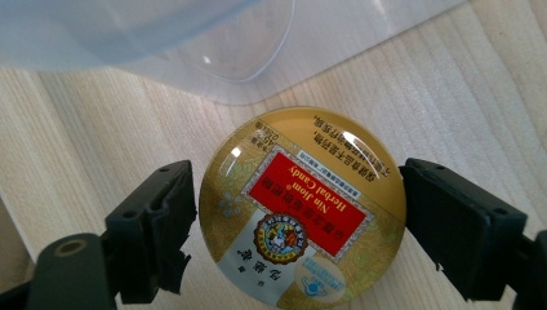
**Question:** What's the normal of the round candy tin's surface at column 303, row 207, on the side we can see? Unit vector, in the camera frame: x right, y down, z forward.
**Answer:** [-0.08, 0.07, -0.99]

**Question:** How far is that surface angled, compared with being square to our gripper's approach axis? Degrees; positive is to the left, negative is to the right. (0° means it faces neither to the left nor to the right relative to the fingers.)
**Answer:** 5

